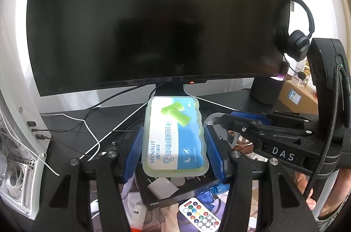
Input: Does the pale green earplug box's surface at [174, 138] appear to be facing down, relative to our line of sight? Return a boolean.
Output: false
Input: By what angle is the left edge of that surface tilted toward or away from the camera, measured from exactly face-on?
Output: toward by 4 degrees
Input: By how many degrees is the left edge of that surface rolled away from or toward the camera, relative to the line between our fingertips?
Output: toward by 3 degrees
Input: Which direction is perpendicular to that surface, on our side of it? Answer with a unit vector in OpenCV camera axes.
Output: x=0.07, y=-0.55, z=-0.83
